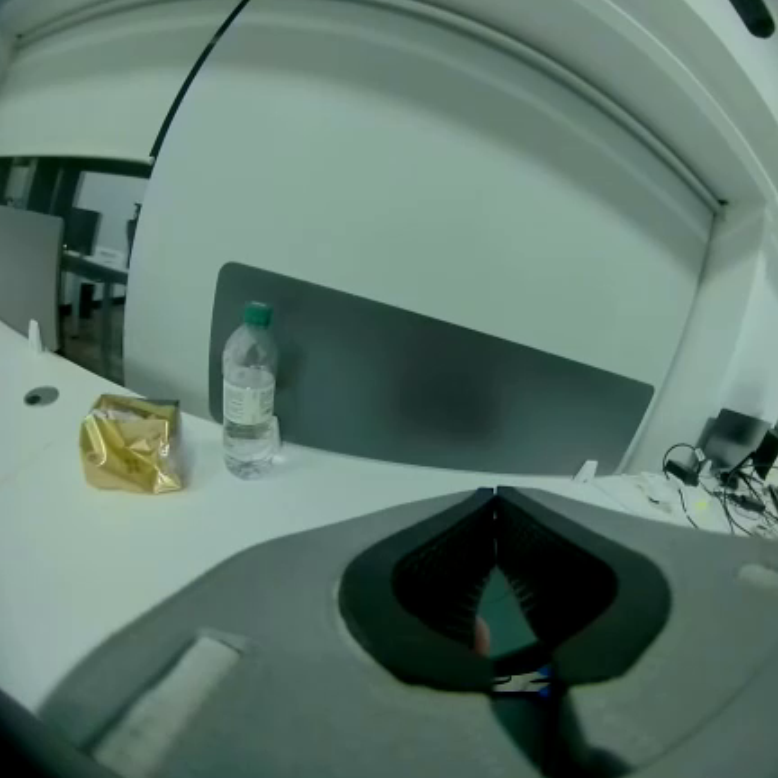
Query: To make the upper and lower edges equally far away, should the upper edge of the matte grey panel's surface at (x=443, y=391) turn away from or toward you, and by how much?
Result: Turn it 25 degrees away from me.
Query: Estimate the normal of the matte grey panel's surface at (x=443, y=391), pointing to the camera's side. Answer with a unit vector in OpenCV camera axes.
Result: (-0.05, 0.41, -0.91)
